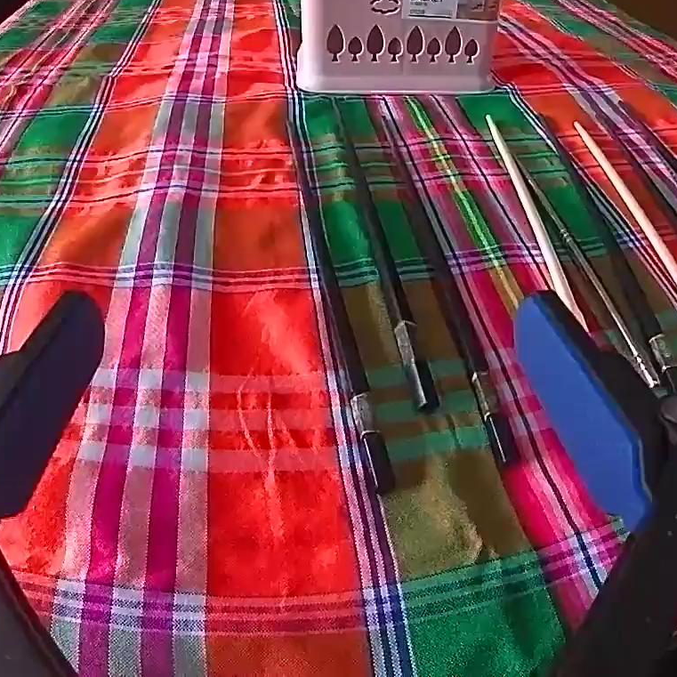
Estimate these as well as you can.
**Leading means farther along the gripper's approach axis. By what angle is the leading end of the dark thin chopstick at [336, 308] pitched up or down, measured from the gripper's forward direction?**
15° up

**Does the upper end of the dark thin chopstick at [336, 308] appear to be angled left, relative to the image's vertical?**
Yes

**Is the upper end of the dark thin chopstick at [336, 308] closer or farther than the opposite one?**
Farther

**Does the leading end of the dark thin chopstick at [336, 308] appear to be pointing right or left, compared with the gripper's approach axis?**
Left

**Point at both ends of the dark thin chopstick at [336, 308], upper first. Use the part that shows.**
[289, 120] and [385, 494]

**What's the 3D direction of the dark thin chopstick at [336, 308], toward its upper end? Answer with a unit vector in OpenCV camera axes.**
(-0.19, -0.77, 0.62)

